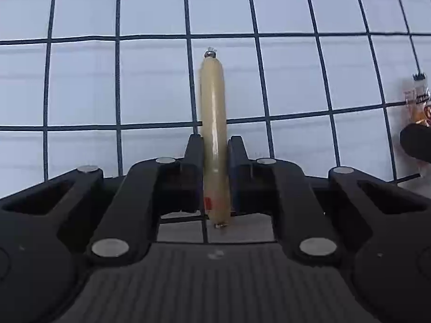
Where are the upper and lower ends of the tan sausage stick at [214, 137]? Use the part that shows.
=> [209, 47] and [219, 227]
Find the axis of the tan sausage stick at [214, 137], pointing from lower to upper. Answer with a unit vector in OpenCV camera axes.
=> [-0.05, -0.98, 0.18]
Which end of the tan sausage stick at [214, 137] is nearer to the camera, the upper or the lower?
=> Lower
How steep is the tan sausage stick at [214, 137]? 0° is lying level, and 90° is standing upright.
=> 8°
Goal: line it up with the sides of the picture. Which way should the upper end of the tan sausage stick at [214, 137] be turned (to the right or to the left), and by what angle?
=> Turn it 3° right
